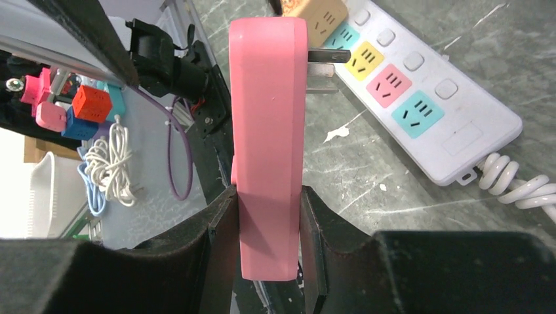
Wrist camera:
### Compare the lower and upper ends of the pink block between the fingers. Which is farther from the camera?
The lower end.

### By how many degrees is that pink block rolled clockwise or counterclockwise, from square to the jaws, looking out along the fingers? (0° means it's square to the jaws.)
0°.

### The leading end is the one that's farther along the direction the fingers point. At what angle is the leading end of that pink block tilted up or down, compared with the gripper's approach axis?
Up by 63°.

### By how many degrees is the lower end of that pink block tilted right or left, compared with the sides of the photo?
Right by 1°.

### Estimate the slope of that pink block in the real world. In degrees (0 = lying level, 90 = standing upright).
27°.

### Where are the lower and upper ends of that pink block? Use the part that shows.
(x=271, y=280) and (x=265, y=17)

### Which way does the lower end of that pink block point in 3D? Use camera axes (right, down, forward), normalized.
x=0.01, y=0.92, z=0.40

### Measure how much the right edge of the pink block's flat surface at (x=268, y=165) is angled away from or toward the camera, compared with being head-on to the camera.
Toward the camera by 2°.

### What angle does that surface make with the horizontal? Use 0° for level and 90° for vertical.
50°.

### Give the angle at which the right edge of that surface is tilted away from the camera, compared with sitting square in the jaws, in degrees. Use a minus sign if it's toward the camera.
1

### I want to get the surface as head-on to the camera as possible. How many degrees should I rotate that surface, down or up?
Turn it up by 25°.

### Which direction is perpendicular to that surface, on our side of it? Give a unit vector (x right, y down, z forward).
x=-0.01, y=0.40, z=-0.92

